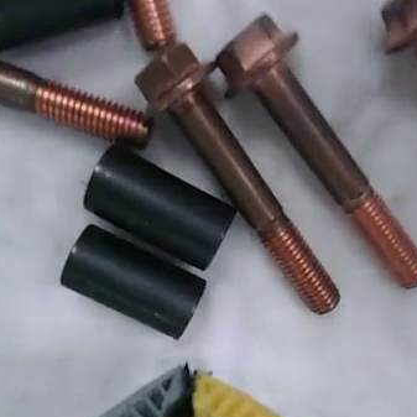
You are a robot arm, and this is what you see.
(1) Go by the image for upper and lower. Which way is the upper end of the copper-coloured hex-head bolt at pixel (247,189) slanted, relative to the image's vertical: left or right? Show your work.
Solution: Ends: upper (154,57); lower (332,309)
Result: Left
